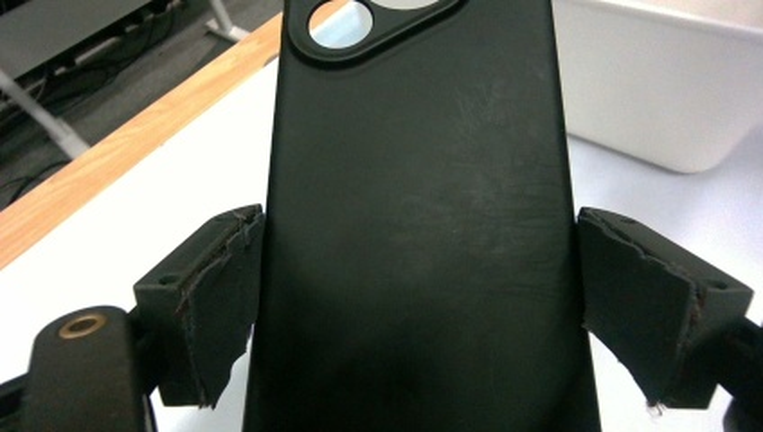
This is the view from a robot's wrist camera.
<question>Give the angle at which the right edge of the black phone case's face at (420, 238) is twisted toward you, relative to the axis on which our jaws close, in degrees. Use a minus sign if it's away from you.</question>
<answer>0</answer>
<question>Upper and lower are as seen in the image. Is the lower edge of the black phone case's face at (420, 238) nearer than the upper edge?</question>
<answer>yes</answer>
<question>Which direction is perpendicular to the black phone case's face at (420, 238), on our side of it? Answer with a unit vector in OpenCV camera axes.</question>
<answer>x=0.01, y=-0.21, z=-0.98</answer>
